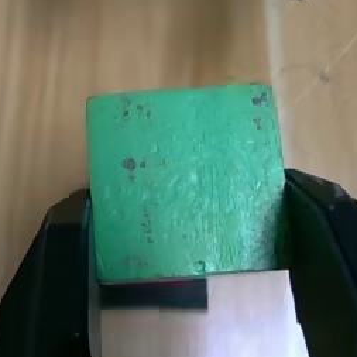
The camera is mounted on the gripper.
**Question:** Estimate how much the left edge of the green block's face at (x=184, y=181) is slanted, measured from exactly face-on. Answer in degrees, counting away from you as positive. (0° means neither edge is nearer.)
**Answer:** -4

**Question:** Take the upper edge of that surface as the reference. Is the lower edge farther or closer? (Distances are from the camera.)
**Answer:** closer

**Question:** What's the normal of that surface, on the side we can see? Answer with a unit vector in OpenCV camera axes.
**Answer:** x=0.05, y=-0.22, z=-0.97

